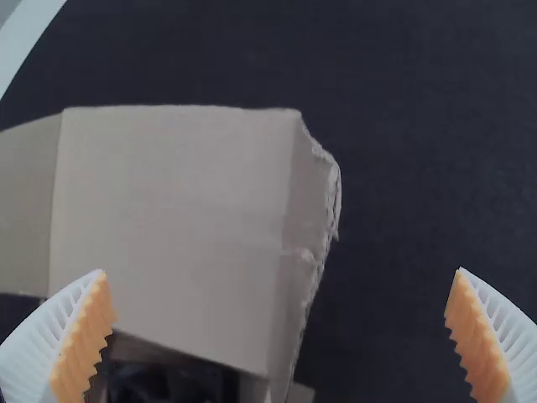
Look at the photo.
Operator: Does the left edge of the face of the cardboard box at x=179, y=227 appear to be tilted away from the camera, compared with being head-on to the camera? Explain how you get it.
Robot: Normal (right, down, forward): x=-0.34, y=-0.04, z=-0.94
Result: yes
